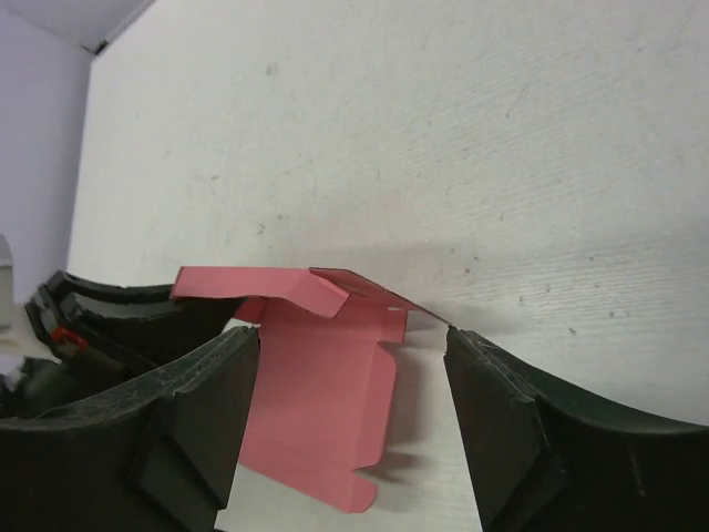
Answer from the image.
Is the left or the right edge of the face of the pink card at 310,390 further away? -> the left edge
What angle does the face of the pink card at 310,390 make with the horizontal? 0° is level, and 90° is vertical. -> 6°
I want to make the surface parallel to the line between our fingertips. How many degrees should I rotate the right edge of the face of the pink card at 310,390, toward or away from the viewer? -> turn it 33° away from the viewer
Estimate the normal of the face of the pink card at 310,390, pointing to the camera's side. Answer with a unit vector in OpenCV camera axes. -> [-0.53, -0.24, -0.81]
